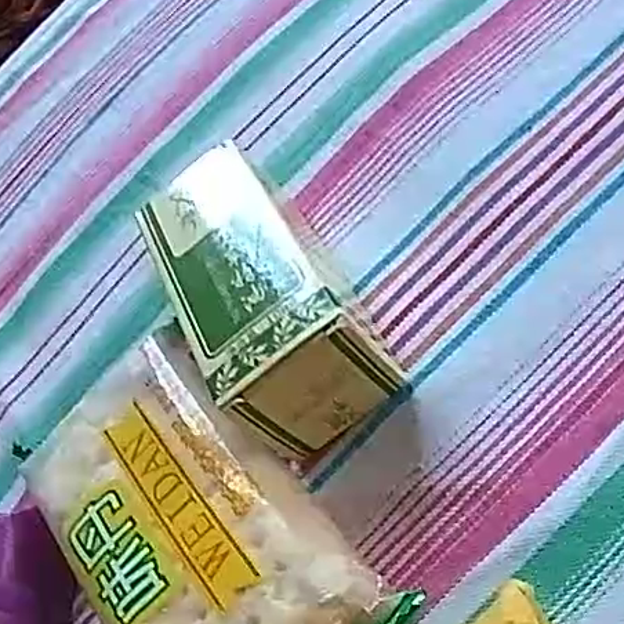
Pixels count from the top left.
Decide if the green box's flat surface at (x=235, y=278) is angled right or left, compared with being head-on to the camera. Left
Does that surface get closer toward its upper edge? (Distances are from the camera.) No
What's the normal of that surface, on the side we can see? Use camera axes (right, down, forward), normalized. (-0.49, -0.49, -0.72)
